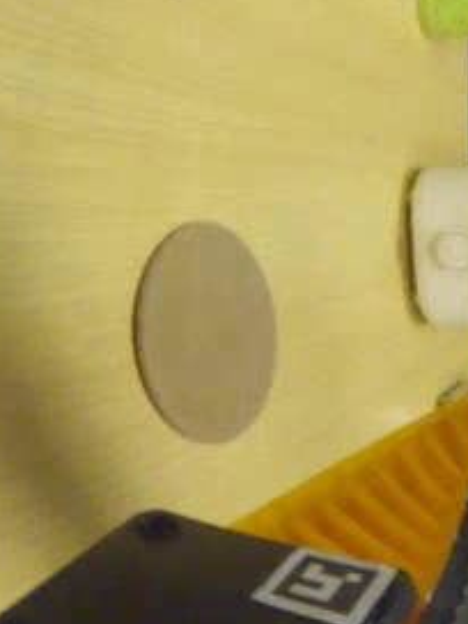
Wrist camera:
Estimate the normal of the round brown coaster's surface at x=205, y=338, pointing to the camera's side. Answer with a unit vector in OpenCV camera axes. [0.86, 0.06, -0.51]
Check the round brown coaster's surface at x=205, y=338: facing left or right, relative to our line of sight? Right.
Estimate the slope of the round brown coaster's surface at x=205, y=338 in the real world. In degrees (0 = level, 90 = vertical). 1°.
